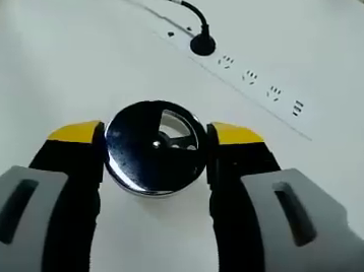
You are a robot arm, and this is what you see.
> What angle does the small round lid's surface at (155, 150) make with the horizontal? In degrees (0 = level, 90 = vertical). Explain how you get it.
Normal (right, down, forward): [0.12, -0.33, -0.94]
Up: [0.13, -0.35, -0.93]
Result: 1°
